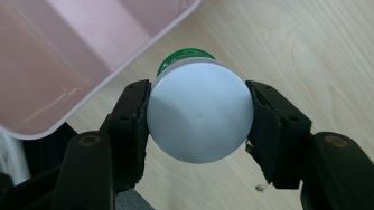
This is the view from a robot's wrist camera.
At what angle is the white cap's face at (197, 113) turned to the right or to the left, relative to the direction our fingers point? 1° right
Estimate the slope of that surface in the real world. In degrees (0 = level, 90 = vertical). 1°
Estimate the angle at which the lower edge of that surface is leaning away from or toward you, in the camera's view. 17° away
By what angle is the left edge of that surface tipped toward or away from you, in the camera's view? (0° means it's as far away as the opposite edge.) 7° toward
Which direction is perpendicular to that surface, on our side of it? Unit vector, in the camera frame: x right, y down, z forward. [0.07, 0.27, -0.96]
